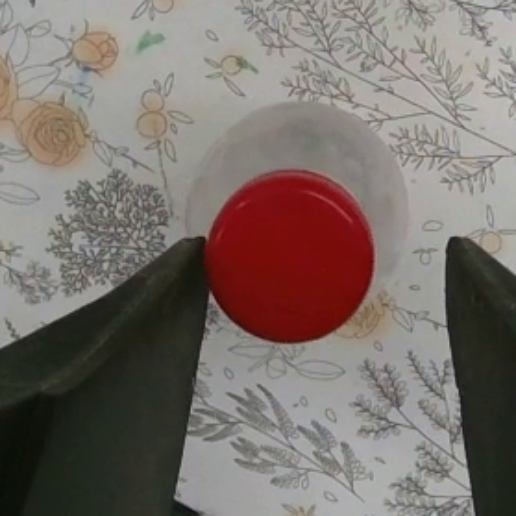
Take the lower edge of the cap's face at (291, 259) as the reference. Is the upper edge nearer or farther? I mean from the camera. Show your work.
Normal (right, down, forward): x=-0.13, y=0.15, z=-0.98
Result: nearer
